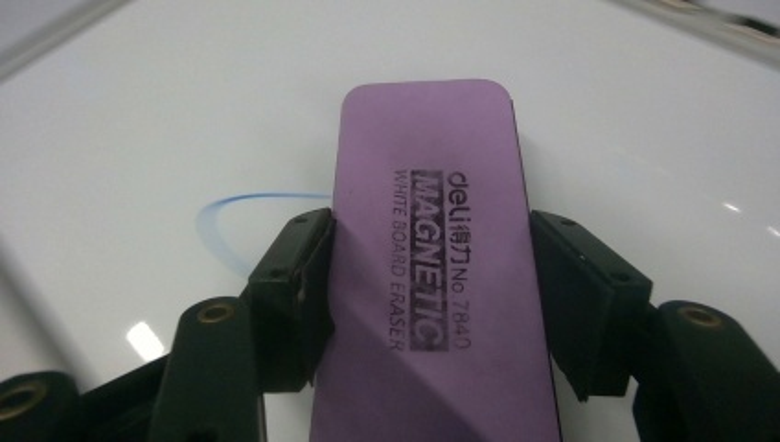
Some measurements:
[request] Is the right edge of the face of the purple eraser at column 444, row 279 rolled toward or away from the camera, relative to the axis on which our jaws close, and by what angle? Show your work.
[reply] Normal (right, down, forward): x=-0.08, y=-0.38, z=-0.92
Line between the fingertips: x=1.00, y=0.01, z=0.01
Result: toward by 5 deg
